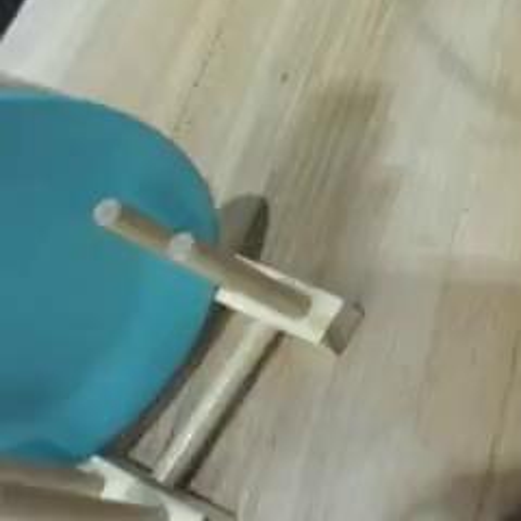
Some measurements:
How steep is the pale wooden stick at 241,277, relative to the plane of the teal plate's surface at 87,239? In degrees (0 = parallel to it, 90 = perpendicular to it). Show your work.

Ends: right 308,310; left 169,241
Axis, left to right (right, down, forward): [0.52, 0.33, 0.78]
Other normal: [0.56, 0.38, -0.74]
Result: 9°

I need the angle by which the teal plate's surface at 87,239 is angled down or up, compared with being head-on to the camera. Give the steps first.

Normal (right, down, forward): [0.56, 0.38, -0.74]
Result: Down by 24°

